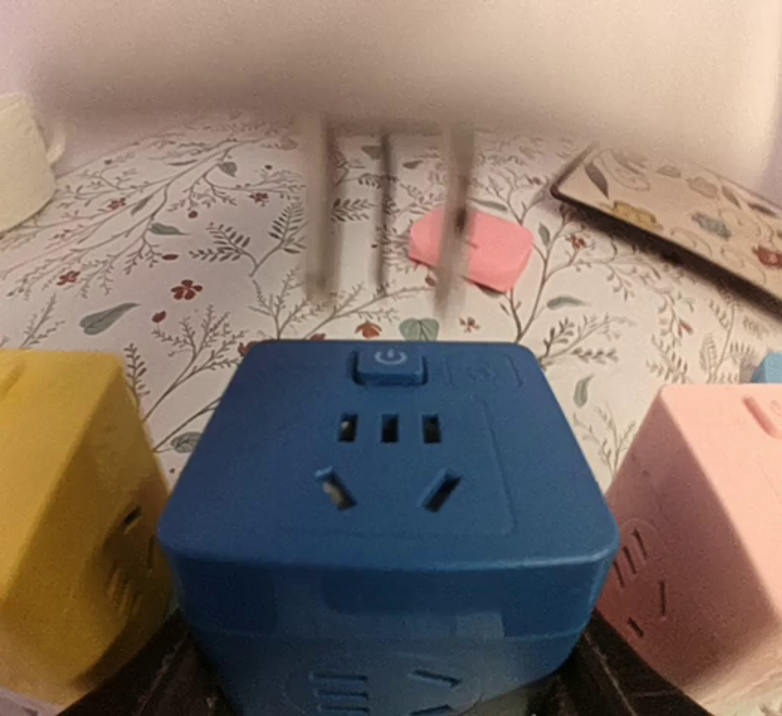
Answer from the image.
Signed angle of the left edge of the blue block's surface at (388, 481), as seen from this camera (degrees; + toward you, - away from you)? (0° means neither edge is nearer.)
2
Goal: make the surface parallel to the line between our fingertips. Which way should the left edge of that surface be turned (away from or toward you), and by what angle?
turn it away from me by 1°
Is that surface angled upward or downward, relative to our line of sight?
up
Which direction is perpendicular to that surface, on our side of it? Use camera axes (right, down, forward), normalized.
(0.02, -0.80, -0.60)
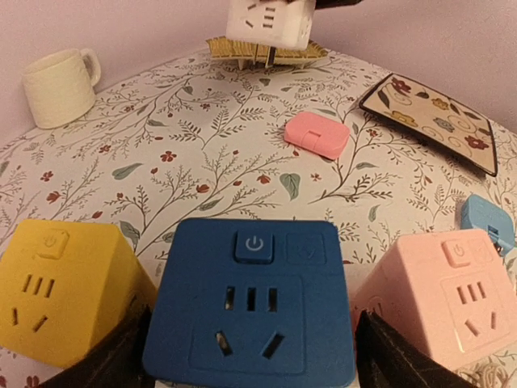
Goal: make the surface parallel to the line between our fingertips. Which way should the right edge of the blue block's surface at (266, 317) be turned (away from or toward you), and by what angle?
turn it away from me by 1°
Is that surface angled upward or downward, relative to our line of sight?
up
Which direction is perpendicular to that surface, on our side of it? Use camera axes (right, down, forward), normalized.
(-0.01, -0.72, -0.70)
